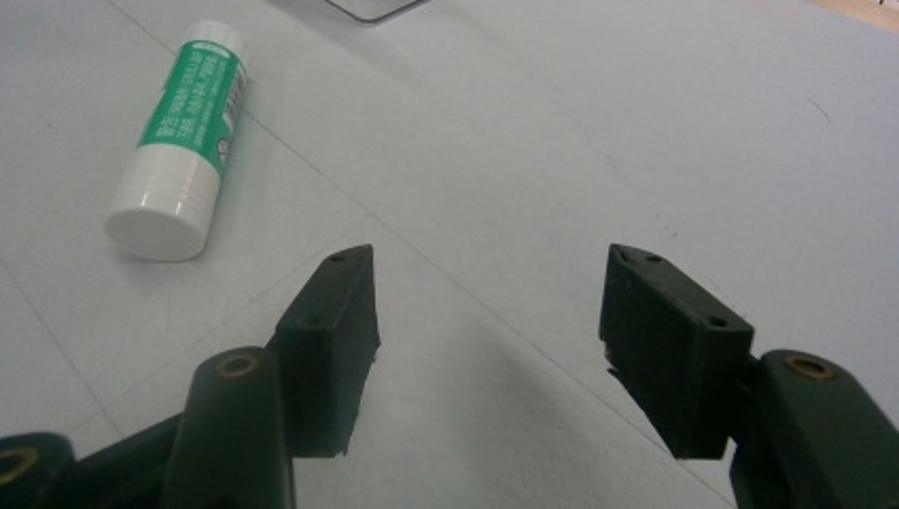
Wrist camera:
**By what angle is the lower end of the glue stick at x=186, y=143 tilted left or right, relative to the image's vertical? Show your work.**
Ends: lower x=148, y=259; upper x=225, y=25
Result: 18 degrees left.

